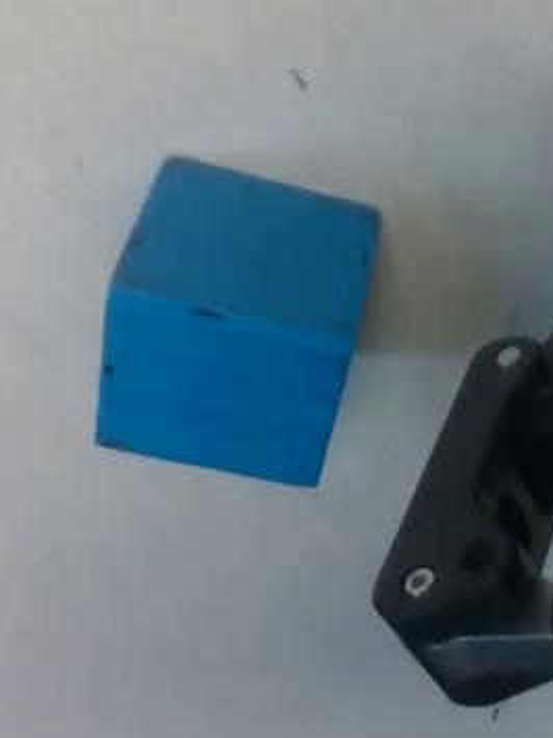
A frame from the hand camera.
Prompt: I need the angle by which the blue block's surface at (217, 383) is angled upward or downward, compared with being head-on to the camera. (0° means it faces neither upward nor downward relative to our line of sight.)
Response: down by 45°

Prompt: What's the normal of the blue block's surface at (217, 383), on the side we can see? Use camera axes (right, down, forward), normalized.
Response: [-0.17, 0.68, -0.71]

